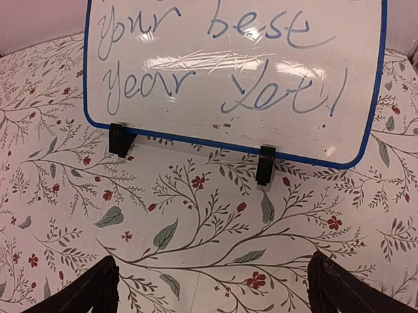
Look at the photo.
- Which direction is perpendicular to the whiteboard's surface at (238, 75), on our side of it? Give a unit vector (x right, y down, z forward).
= x=-0.25, y=0.34, z=-0.91
